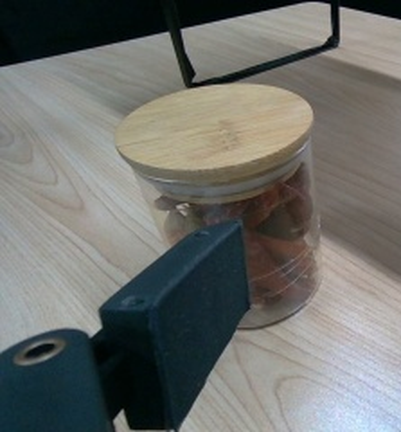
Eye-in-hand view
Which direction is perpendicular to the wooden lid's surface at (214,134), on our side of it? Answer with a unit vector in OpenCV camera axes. (-0.24, -0.76, -0.60)
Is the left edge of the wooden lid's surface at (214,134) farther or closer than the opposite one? Farther
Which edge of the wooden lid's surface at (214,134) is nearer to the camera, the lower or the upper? Lower
